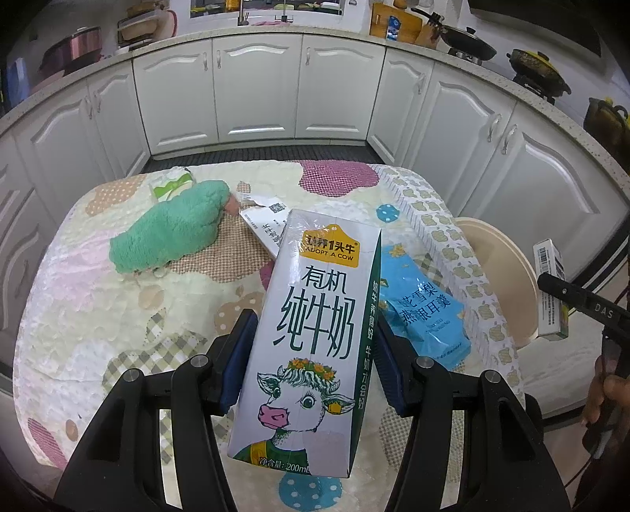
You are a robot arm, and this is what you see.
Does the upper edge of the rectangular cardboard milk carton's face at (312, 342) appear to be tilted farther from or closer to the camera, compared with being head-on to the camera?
Farther from the camera.

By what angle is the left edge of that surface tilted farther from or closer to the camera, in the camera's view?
Closer to the camera by 4 degrees.

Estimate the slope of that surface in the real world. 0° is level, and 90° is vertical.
8 degrees.

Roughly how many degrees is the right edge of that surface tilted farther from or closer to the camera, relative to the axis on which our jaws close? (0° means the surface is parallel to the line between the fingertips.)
Farther from the camera by 3 degrees.

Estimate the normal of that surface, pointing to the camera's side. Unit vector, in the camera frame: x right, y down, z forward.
(0.09, -0.48, -0.87)

